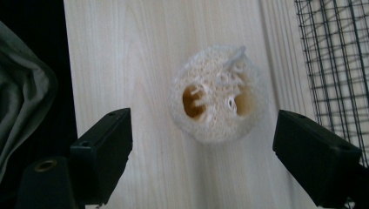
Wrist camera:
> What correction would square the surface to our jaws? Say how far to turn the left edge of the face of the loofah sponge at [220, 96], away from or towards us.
turn it 2 degrees towards us
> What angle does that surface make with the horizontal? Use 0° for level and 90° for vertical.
9 degrees
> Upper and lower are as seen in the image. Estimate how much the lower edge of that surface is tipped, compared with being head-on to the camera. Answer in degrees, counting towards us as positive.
-4
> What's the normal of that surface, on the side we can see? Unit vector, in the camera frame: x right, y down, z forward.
(-0.03, 0.11, -0.99)
